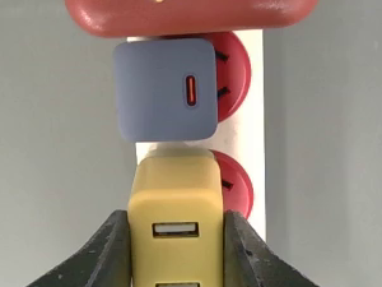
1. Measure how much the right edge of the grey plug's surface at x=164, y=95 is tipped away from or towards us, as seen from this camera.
5 degrees towards
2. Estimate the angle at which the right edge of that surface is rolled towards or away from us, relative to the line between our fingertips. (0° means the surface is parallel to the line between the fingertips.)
3 degrees towards
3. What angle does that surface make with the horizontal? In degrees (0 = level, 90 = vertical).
8 degrees
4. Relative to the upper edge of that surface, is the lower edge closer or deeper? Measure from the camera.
deeper
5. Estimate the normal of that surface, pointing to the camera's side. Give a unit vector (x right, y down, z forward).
x=-0.04, y=0.29, z=-0.96
